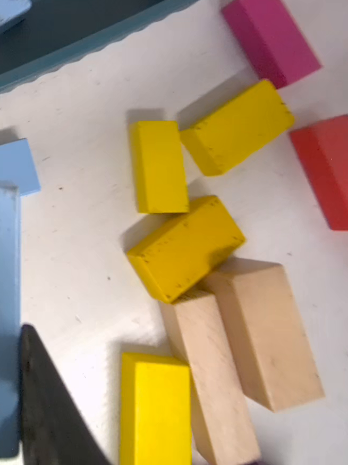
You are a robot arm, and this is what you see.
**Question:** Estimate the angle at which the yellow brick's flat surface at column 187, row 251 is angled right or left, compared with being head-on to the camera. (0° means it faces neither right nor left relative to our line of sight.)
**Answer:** Right by 35°.

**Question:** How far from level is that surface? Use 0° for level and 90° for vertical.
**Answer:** 0°.

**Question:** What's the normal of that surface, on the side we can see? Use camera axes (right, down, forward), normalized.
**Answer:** (0.55, 0.00, -0.83)

